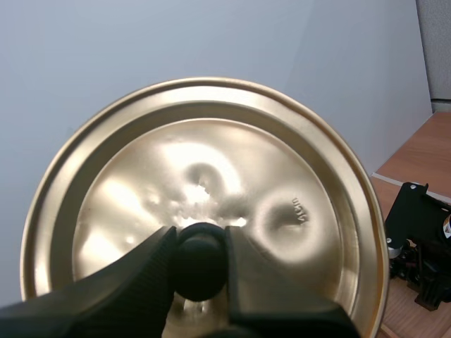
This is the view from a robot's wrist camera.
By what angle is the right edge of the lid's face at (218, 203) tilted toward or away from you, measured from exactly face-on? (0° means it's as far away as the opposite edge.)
toward by 4°
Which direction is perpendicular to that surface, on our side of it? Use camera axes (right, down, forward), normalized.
[-0.05, -0.11, -0.99]
